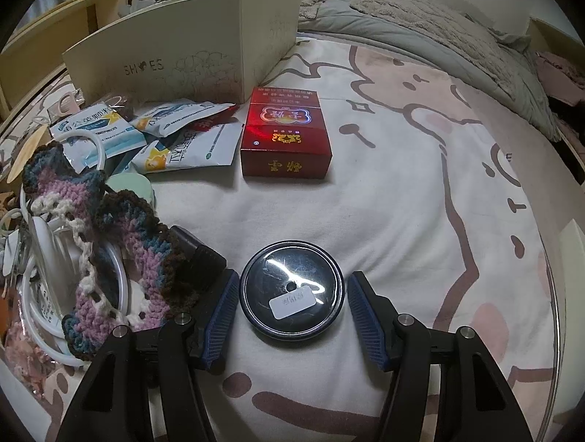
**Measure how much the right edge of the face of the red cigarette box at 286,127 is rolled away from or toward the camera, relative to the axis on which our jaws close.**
away from the camera by 6°

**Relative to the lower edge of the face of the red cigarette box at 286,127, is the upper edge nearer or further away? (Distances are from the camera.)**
further away

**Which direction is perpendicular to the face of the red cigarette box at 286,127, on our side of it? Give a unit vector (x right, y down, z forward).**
(0.10, -0.51, -0.85)

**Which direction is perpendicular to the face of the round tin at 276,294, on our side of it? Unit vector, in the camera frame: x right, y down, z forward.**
(-0.01, -0.54, -0.84)

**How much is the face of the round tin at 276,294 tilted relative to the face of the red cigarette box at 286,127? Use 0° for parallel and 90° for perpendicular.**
6°

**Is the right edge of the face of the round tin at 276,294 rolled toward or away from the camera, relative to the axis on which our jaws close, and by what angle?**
0°

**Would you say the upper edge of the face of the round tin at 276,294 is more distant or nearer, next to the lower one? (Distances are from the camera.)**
more distant

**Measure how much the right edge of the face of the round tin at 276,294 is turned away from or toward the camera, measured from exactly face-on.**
toward the camera by 4°

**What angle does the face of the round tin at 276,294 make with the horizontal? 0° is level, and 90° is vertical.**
4°

